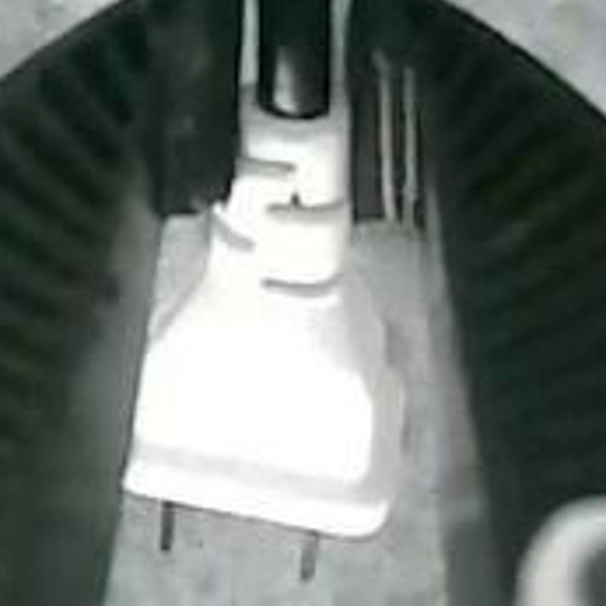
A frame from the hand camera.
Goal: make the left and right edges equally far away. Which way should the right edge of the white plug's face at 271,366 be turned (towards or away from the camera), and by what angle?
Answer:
turn it away from the camera by 5 degrees
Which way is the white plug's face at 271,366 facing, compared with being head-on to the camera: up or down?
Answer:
down
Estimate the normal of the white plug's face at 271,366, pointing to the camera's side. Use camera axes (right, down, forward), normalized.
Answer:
x=-0.06, y=0.55, z=-0.83
